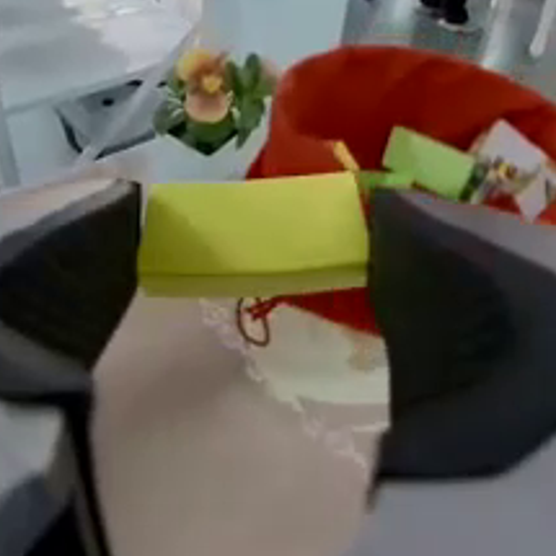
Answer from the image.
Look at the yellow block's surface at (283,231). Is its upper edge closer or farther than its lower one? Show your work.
Normal (right, down, forward): x=-0.03, y=-0.23, z=-0.97
Result: farther
